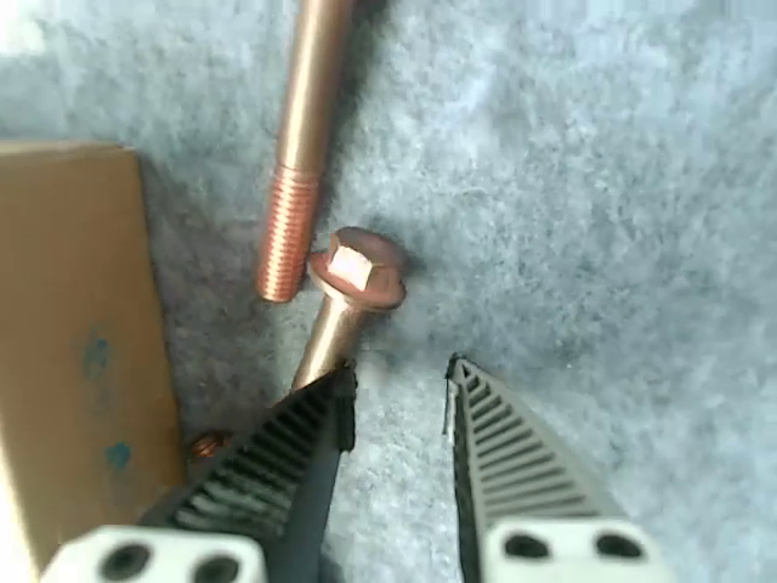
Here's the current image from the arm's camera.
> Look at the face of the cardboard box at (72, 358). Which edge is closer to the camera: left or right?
Left
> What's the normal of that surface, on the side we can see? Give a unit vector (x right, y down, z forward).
[0.99, 0.04, -0.12]
